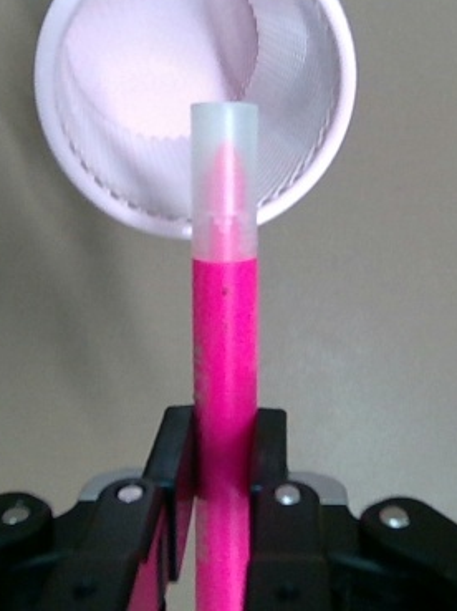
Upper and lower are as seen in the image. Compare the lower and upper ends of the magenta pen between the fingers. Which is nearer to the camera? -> upper
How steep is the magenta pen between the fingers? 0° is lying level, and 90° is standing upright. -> 18°
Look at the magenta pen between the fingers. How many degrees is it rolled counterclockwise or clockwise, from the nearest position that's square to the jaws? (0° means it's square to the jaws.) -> 1° clockwise
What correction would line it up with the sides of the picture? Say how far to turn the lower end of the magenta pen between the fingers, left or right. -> 0°
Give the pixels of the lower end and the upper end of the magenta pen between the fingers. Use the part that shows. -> <224, 610> and <224, 102>
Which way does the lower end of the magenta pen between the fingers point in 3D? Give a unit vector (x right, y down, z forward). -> (0.00, 0.98, 0.20)
